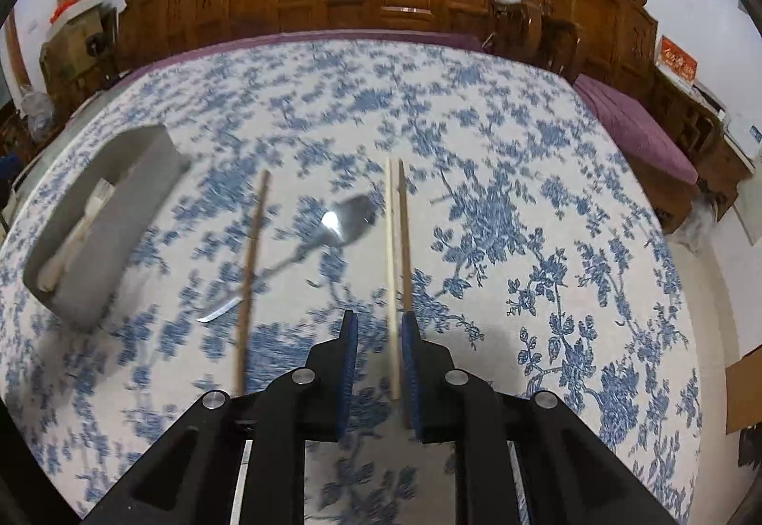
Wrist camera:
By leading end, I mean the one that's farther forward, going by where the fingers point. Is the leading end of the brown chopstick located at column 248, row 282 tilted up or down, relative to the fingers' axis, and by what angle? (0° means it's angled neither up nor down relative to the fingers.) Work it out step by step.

Ends: upper column 267, row 169; lower column 241, row 395
Axis, lower to upper (right, down, forward): (-0.12, -0.85, 0.52)
Fingers: (-0.01, -0.30, 0.95)
Result: 41 degrees up

